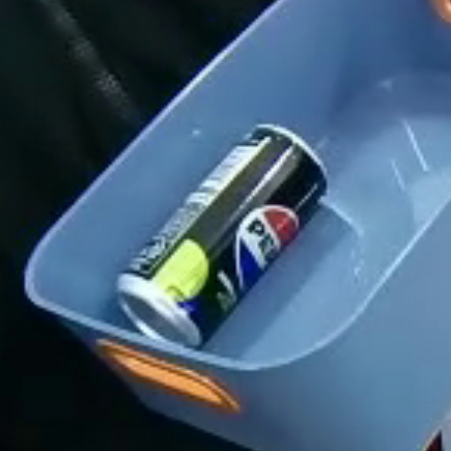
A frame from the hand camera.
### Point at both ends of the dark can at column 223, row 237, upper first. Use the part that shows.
column 303, row 142 and column 146, row 335

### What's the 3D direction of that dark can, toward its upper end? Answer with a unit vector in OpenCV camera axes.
[0.58, -0.72, 0.39]

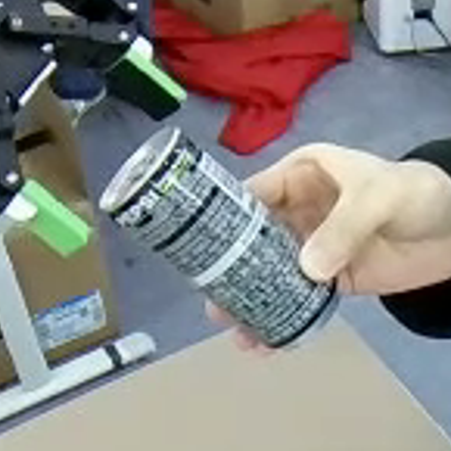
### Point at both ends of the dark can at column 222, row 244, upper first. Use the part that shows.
column 133, row 155 and column 311, row 334

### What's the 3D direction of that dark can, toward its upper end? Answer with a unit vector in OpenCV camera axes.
[-0.65, -0.68, -0.33]

